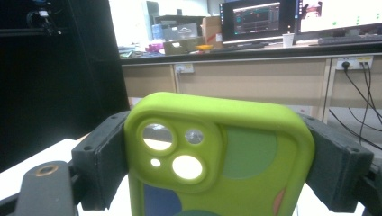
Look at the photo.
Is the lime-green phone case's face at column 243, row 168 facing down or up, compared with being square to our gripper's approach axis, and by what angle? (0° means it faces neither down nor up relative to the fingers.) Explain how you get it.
Normal (right, down, forward): [-0.09, 0.28, -0.96]
Fingers: [-0.01, -0.31, 0.95]
Result: up by 2 degrees

